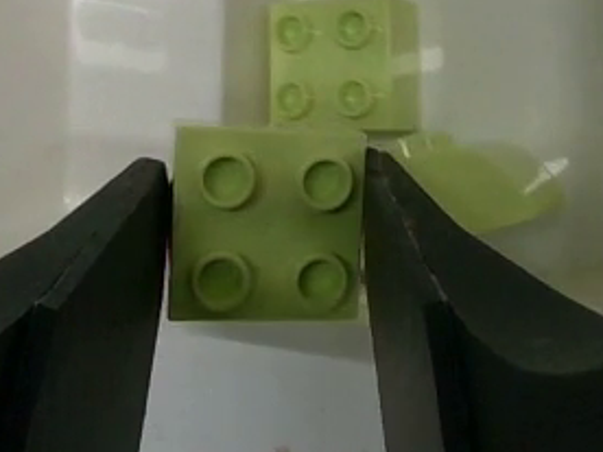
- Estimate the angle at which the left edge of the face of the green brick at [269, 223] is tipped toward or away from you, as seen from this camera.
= 2° toward.
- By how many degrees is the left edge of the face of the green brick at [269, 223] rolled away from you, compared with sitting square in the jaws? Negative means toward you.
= -4
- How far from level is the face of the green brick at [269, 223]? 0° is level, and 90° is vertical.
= 32°.
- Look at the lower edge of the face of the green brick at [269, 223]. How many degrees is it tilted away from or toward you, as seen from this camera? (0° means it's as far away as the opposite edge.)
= 8° away.
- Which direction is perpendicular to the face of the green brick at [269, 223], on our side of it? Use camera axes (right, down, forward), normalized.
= (0.07, 0.14, -0.99)
